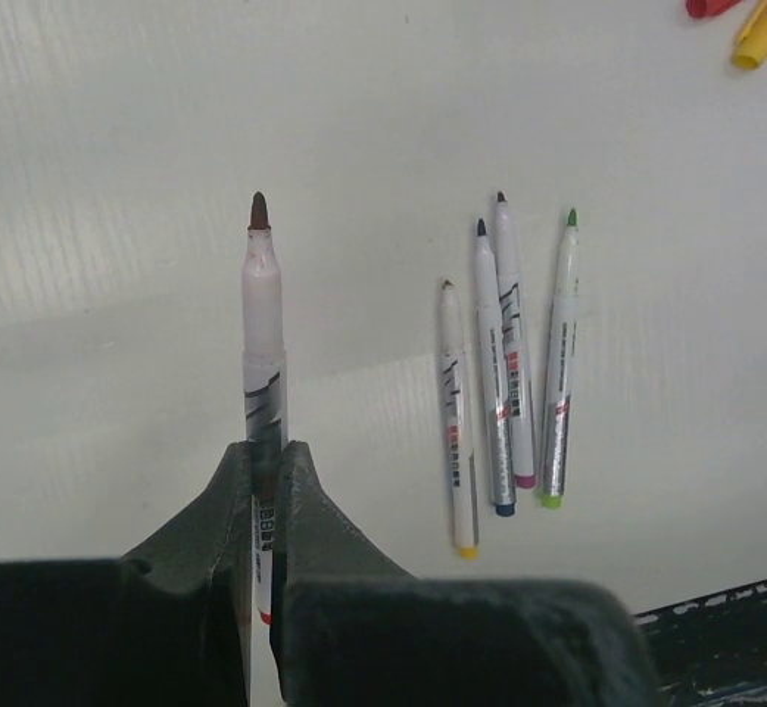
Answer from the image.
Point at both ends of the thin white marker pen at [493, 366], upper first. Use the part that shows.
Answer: [481, 220] and [504, 516]
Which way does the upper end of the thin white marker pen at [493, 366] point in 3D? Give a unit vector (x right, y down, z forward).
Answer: (-0.12, -0.96, -0.24)
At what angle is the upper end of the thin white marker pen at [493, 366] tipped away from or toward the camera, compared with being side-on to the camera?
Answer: 17 degrees toward
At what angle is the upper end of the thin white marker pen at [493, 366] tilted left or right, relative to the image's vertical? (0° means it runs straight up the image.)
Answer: 4 degrees left
